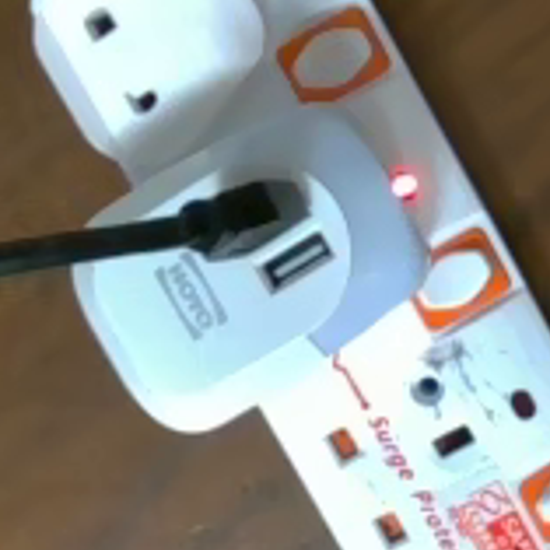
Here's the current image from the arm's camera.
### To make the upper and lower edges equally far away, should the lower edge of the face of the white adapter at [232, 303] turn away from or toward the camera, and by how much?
turn it 6° toward the camera

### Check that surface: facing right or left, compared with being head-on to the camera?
left

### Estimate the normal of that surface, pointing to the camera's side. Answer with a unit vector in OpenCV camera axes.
(-0.18, 0.08, -0.98)

